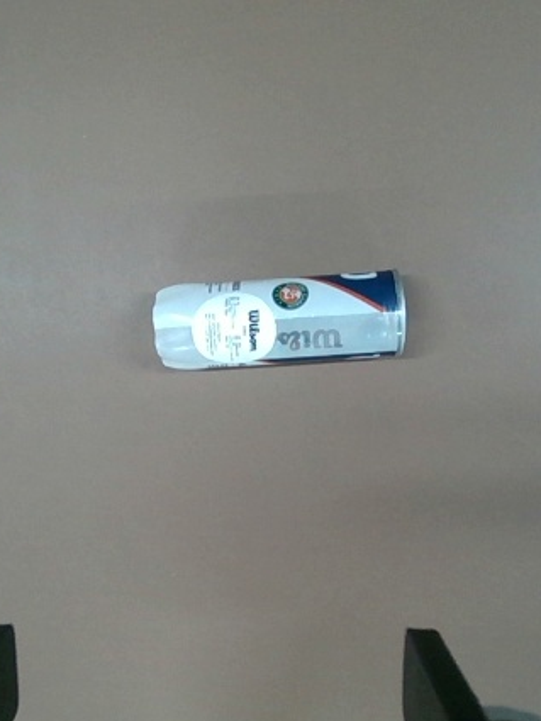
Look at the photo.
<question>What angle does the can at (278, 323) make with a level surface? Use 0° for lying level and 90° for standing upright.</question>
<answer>1 degree.</answer>
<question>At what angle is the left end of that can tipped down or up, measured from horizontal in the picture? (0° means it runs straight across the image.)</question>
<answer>Down by 4 degrees.</answer>
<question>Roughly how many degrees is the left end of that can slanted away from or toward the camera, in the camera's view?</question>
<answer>Away by 1 degree.</answer>
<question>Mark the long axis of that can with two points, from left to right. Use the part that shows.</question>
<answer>(154, 332) and (405, 314)</answer>
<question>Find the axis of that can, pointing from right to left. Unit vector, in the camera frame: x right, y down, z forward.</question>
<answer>(-1.00, 0.07, 0.03)</answer>
